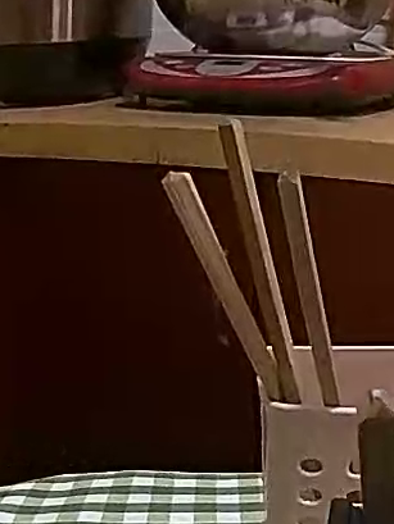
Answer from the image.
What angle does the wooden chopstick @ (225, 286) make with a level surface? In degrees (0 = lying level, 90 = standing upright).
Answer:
64 degrees
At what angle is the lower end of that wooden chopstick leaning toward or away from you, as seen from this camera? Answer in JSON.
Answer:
{"direction": "away", "degrees": 29}
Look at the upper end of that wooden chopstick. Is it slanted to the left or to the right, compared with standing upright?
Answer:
left
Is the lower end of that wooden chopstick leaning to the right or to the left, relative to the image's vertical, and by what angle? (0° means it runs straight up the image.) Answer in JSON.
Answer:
{"direction": "right", "degrees": 25}
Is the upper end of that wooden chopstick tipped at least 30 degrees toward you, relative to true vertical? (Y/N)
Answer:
N
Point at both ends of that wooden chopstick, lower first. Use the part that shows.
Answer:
(280, 399) and (172, 172)
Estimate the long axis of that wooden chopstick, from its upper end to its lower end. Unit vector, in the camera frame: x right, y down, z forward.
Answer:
(0.39, 0.81, 0.44)
